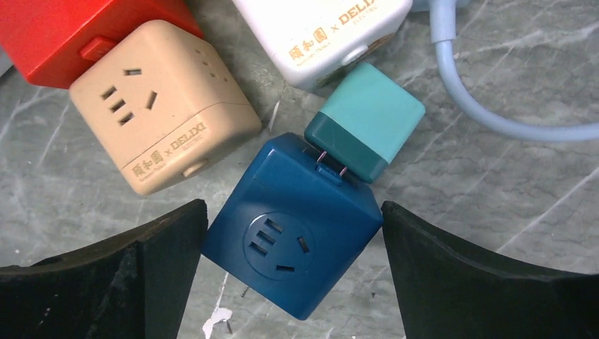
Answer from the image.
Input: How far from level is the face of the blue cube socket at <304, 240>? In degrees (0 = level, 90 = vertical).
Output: 4°
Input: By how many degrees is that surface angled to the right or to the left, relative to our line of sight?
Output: to the left by 5°
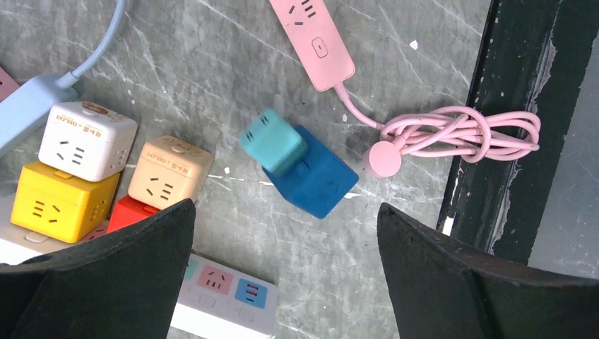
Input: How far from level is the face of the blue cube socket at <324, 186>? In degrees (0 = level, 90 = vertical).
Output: 21°
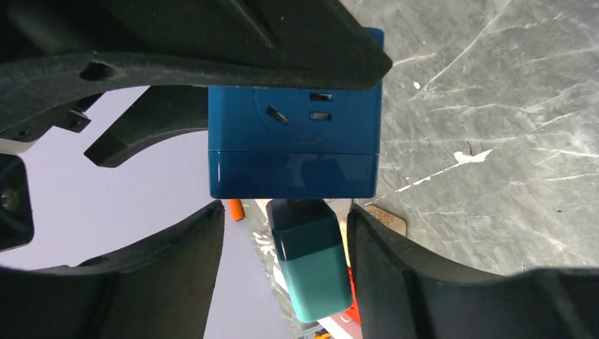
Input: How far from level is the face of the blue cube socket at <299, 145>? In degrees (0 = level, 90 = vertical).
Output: 65°
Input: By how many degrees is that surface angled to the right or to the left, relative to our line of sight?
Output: to the right by 10°
